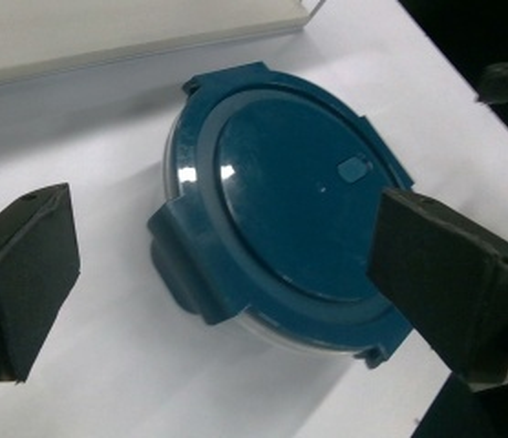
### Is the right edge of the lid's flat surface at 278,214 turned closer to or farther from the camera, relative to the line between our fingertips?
farther from the camera

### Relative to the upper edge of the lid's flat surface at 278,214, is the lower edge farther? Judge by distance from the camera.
no

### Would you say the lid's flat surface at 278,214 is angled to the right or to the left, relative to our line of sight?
to the right

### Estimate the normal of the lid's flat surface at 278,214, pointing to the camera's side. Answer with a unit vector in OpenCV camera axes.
(0.51, -0.40, -0.76)

